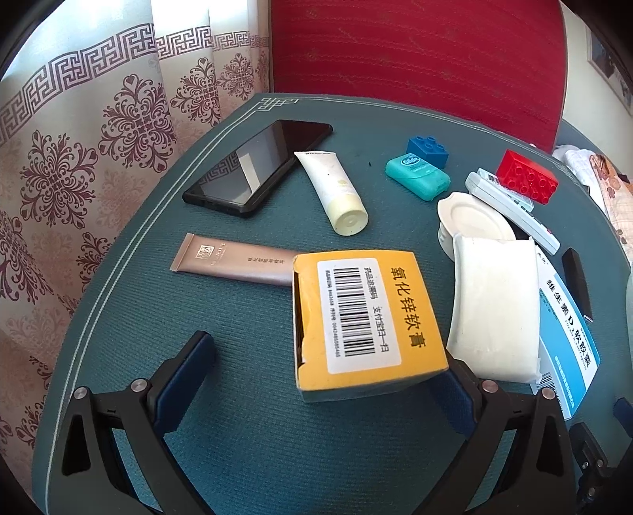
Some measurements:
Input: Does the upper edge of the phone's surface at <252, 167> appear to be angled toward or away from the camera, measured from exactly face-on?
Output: Away
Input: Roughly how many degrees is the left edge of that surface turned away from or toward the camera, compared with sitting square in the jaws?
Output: 3° away
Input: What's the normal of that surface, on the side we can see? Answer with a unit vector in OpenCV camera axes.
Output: (-0.02, -0.60, -0.80)
